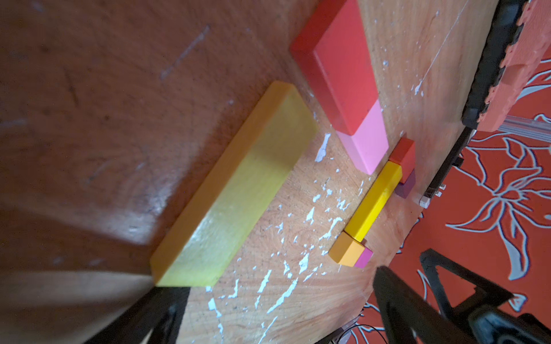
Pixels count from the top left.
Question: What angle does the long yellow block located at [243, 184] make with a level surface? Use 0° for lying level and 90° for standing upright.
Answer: 0 deg

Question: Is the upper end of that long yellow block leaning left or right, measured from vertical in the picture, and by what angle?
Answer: 34 deg right

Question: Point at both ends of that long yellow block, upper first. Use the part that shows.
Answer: [304, 94] and [169, 294]

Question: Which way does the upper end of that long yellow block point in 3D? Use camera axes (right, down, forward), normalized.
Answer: x=0.58, y=-0.81, z=0.02

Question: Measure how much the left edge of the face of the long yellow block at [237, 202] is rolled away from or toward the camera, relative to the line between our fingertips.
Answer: 37 deg toward

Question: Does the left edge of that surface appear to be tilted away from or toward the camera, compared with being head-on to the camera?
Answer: Toward

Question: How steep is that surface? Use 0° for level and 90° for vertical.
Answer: 2 deg

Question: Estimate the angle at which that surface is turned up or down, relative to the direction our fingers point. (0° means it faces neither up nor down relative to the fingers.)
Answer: 2 deg down

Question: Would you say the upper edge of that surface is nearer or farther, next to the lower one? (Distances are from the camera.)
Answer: Nearer

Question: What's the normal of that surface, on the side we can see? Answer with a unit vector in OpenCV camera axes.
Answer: x=0.59, y=0.40, z=-0.70

